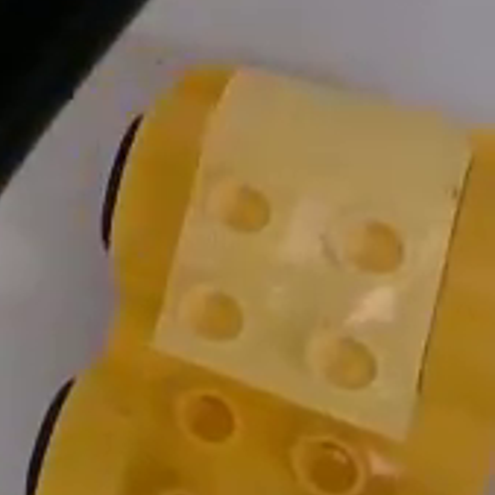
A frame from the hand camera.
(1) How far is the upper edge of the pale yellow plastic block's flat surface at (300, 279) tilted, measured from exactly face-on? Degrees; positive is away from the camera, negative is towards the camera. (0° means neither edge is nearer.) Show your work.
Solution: Normal (right, down, forward): [-0.12, -0.09, -0.99]
Result: 4
